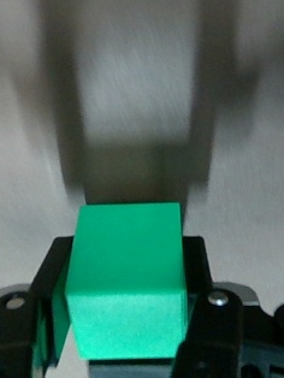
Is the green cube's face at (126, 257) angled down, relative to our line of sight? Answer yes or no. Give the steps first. Normal (right, down, forward): [-0.02, -0.77, -0.64]
Result: no
